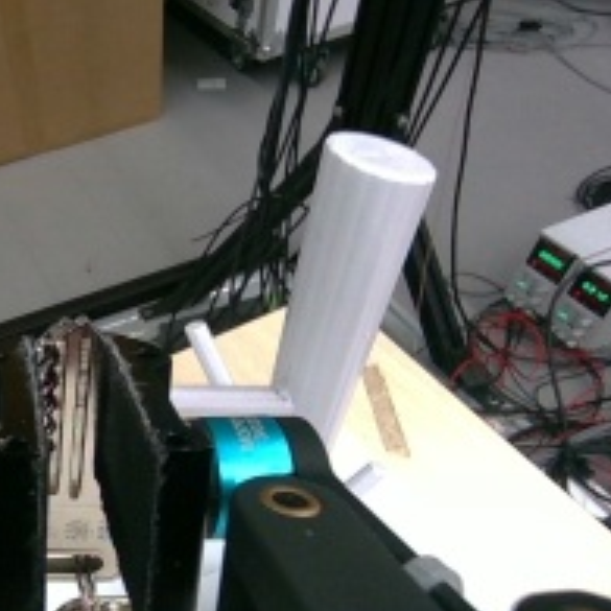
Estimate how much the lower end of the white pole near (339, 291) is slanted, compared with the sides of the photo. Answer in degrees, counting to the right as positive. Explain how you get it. Ends: lower (297, 435); upper (384, 135)
Result: -16
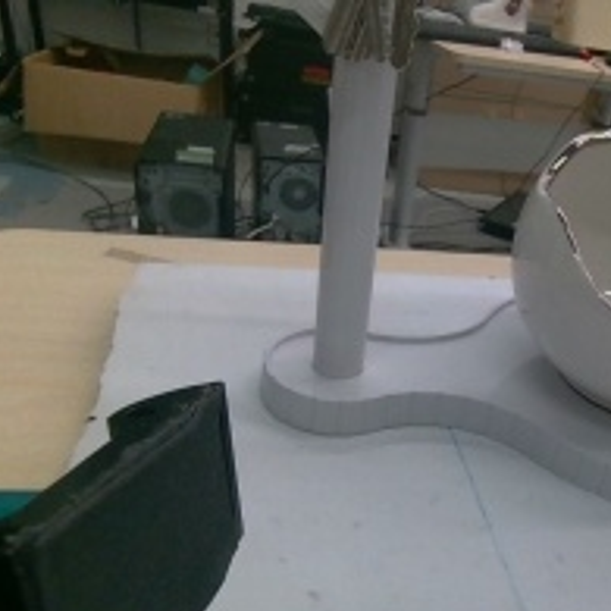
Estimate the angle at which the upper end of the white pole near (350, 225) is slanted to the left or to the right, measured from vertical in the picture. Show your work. Ends: upper (361, 60); lower (339, 378)
Result: 4° right
